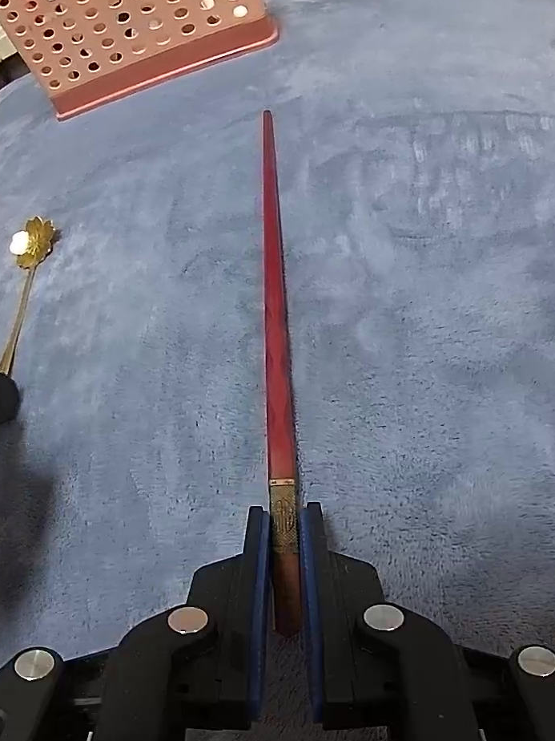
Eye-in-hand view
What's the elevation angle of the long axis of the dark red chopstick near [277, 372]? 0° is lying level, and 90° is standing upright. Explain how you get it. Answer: Ends: upper [267, 111]; lower [289, 634]
Axis, lower to upper (right, down, forward): [-0.03, -0.83, 0.56]
Up: [-0.27, -0.51, -0.82]
Result: 2 degrees.
